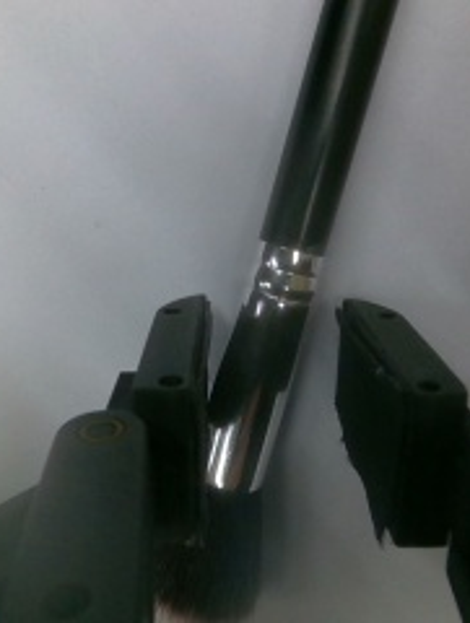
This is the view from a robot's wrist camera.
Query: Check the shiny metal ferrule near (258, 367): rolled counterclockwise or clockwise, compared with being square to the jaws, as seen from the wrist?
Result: clockwise
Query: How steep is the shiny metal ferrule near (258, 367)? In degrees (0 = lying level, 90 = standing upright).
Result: 4°
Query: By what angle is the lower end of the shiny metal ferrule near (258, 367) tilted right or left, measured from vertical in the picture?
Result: left by 15°
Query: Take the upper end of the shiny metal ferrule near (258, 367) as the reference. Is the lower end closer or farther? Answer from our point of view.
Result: farther
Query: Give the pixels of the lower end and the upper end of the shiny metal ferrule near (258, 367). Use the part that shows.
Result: (225, 491) and (290, 248)
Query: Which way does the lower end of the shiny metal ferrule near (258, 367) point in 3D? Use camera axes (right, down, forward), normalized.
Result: (-0.24, 0.96, 0.15)
